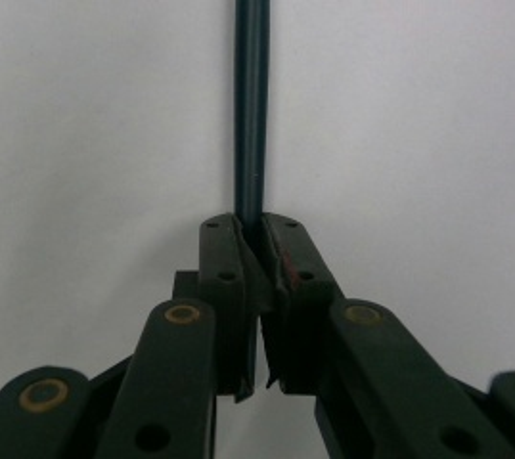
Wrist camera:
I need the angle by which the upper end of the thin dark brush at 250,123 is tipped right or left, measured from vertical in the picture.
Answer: Right by 1°.
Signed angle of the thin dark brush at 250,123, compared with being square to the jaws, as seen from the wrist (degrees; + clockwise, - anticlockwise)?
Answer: 0
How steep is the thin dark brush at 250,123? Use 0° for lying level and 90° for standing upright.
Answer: 2°.
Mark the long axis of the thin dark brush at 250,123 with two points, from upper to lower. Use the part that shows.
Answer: 253,0 and 248,232
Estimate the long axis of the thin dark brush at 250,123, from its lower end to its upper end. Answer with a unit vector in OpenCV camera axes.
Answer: [0.03, -0.98, -0.20]
